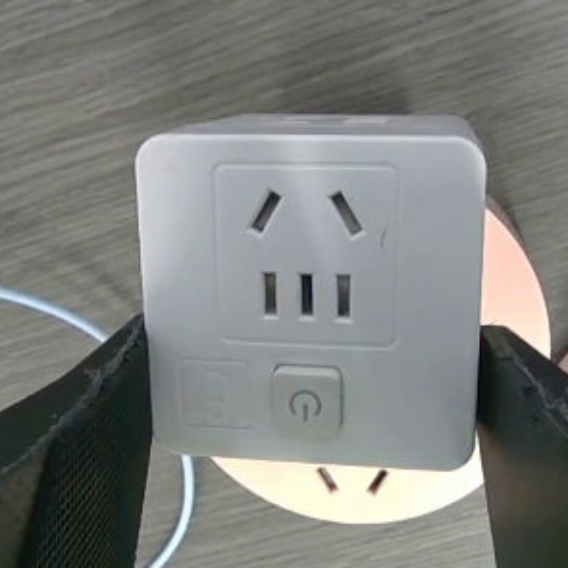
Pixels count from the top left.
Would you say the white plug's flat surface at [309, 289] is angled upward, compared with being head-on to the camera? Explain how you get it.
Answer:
Normal (right, down, forward): (-0.18, 0.26, -0.95)
Result: No.
